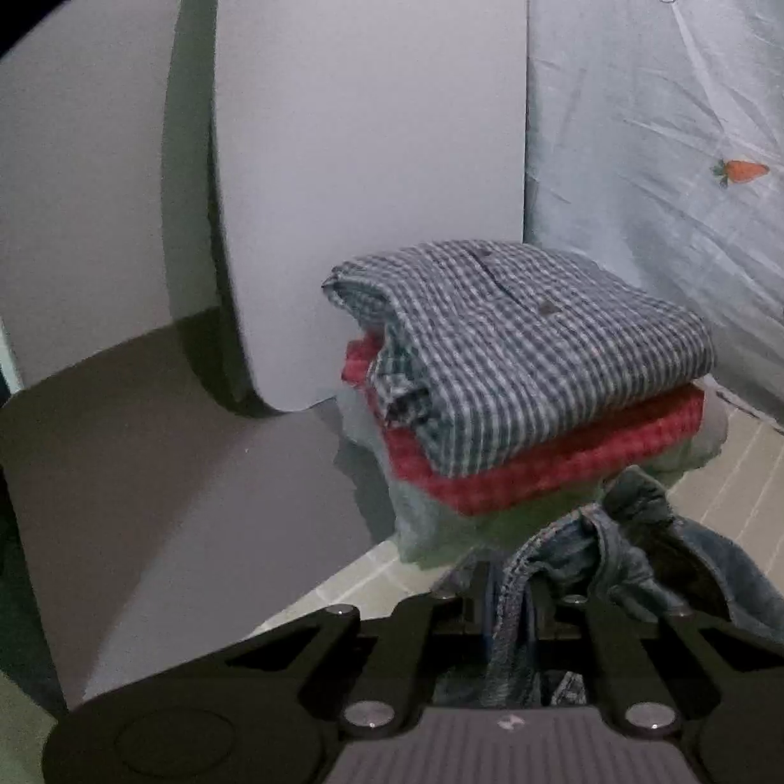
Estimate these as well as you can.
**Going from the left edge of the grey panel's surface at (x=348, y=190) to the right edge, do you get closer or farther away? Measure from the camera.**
Farther away.

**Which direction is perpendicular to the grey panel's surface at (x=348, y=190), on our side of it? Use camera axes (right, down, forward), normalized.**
x=0.59, y=0.32, z=-0.74

